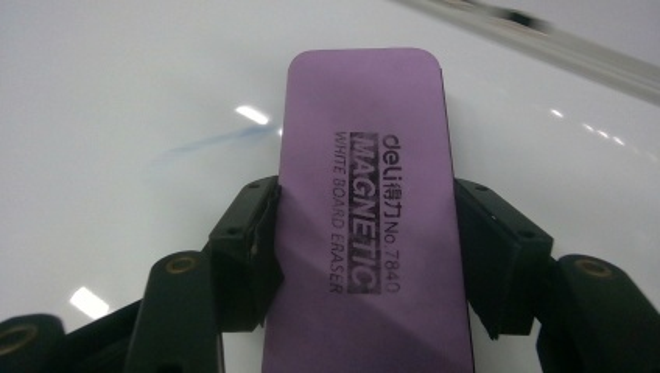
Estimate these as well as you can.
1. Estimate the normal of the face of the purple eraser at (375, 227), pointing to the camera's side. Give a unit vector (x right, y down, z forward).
(-0.08, -0.30, -0.95)
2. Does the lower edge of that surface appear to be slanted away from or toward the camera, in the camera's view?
Toward the camera.
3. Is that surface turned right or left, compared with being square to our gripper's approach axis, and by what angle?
7° left.
